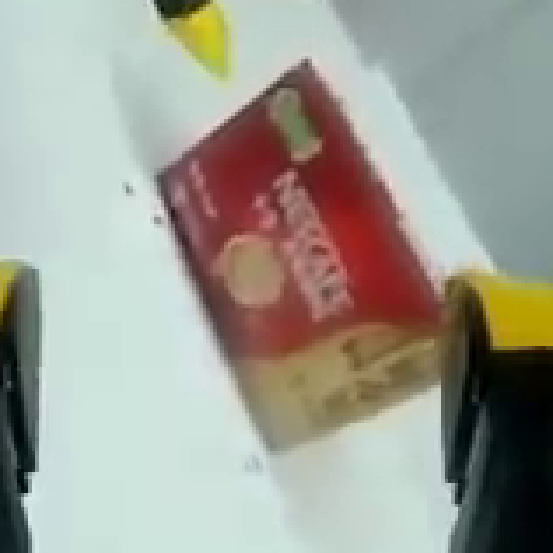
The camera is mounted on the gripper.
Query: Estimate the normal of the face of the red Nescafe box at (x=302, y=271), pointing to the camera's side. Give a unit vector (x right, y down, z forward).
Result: (-0.59, 0.07, -0.81)
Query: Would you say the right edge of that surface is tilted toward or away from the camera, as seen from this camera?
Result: Toward
